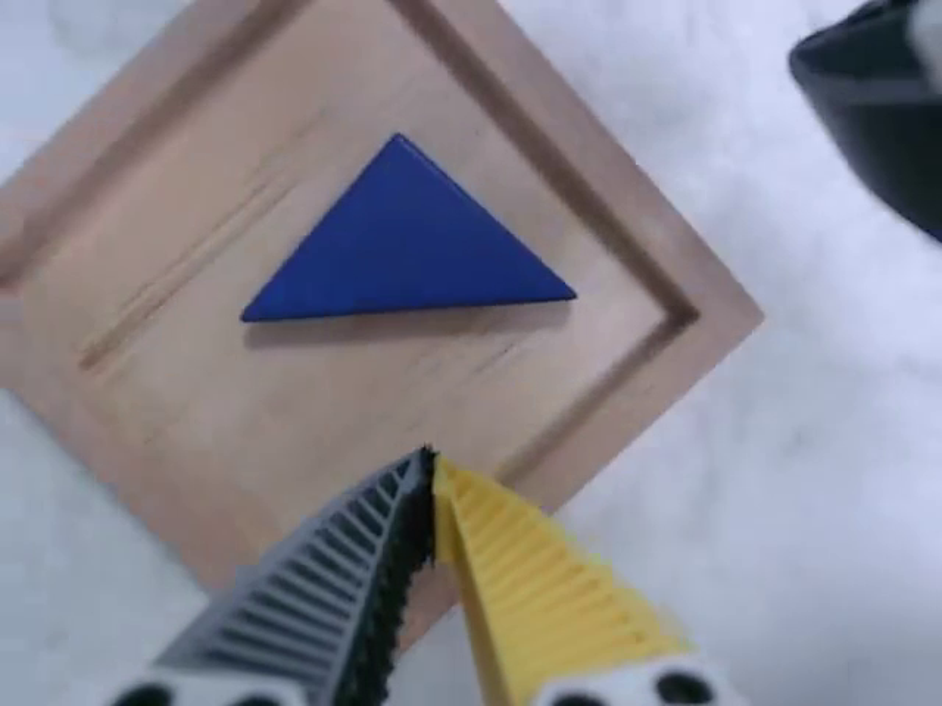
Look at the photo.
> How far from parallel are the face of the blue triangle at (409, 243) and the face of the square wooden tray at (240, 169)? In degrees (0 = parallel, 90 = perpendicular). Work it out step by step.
Normal (right, down, forward): x=0.02, y=0.03, z=-1.00
Other normal: x=0.01, y=0.05, z=-1.00
Result: 1 deg
